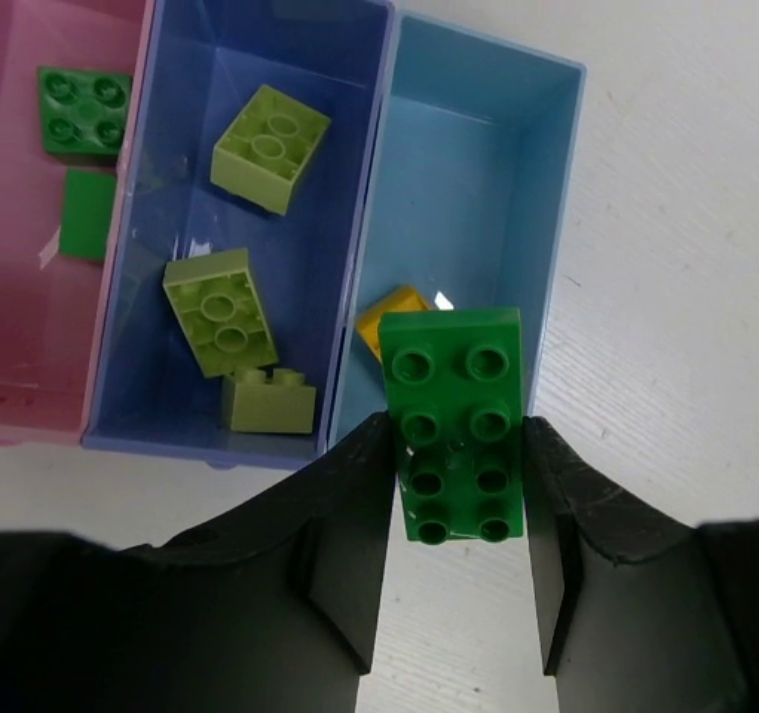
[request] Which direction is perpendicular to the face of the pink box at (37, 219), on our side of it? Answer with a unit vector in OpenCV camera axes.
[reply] (0.11, 0.04, -0.99)
